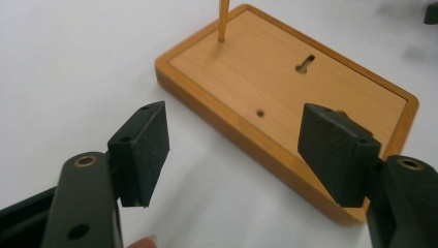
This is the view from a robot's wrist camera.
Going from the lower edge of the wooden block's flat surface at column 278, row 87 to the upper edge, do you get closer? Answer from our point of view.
No
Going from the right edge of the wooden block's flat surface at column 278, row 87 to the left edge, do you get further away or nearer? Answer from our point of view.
Nearer
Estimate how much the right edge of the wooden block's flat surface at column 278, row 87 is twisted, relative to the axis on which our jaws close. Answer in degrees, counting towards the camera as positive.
-5
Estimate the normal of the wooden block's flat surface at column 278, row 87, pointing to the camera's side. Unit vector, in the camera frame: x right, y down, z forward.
x=0.08, y=-0.51, z=-0.86
